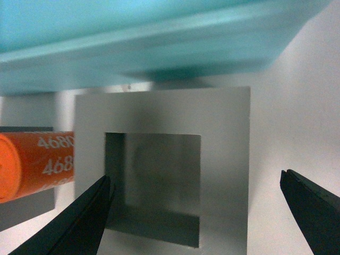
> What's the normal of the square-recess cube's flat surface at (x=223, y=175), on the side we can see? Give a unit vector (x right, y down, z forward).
[-0.32, -0.06, -0.95]
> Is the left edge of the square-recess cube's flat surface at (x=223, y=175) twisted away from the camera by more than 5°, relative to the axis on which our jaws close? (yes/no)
Yes
